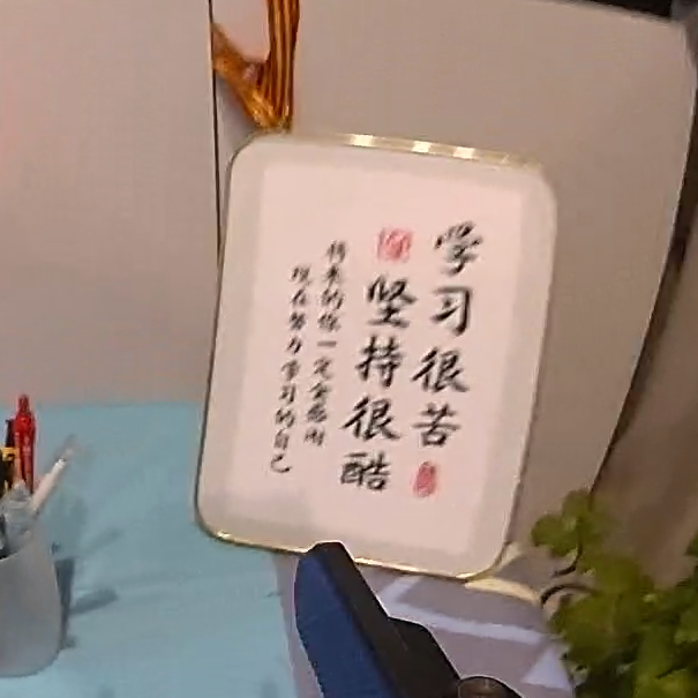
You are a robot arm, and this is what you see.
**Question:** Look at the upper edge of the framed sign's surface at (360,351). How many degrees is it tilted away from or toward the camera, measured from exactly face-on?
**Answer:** 5 deg toward the camera.

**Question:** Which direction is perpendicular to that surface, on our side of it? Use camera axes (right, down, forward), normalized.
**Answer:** (-0.04, 0.09, -0.99)

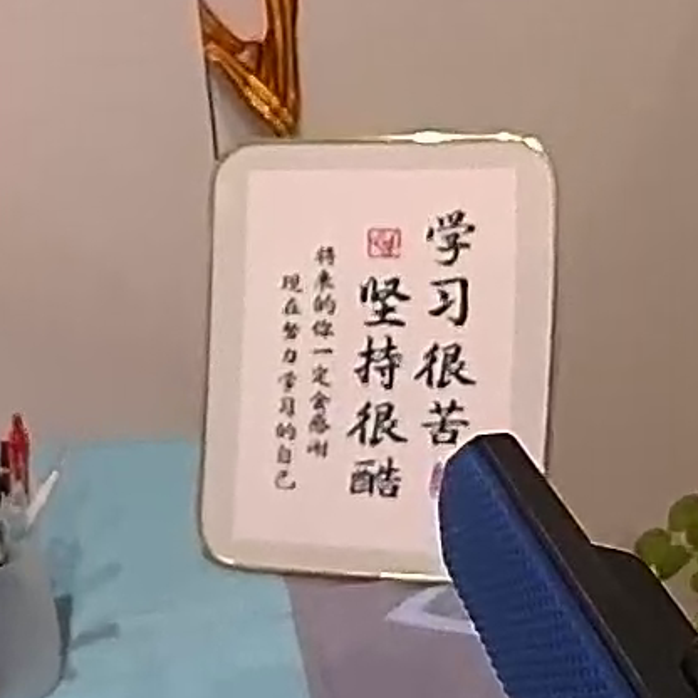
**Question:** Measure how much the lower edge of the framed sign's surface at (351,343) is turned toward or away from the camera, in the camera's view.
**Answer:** 3 deg away from the camera.

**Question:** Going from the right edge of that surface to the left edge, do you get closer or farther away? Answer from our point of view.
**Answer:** Farther away.

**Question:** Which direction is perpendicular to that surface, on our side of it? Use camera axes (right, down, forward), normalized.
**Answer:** (-0.14, 0.06, -0.99)

